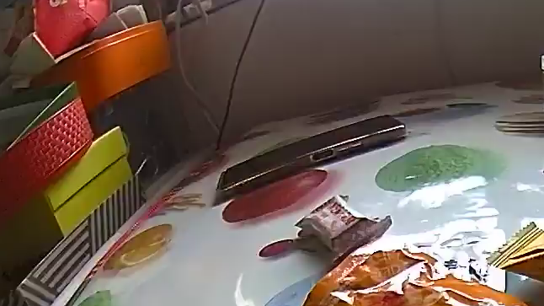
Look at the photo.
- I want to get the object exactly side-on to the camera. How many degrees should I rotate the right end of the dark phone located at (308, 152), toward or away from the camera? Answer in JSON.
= {"turn": "none", "degrees": 0}
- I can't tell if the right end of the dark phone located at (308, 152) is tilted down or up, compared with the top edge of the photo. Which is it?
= Up
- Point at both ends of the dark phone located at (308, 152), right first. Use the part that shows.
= (404, 124) and (214, 188)
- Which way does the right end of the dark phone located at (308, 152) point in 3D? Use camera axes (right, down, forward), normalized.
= [0.95, -0.31, -0.07]
